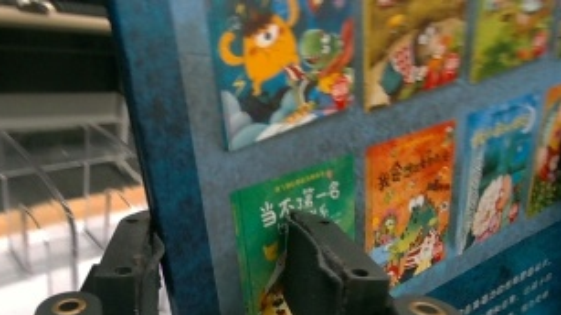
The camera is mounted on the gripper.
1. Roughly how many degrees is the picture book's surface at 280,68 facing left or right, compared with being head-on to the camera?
Right by 36 degrees
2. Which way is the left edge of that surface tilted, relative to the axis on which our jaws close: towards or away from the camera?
Towards
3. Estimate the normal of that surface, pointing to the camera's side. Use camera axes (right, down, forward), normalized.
(0.59, 0.12, -0.80)
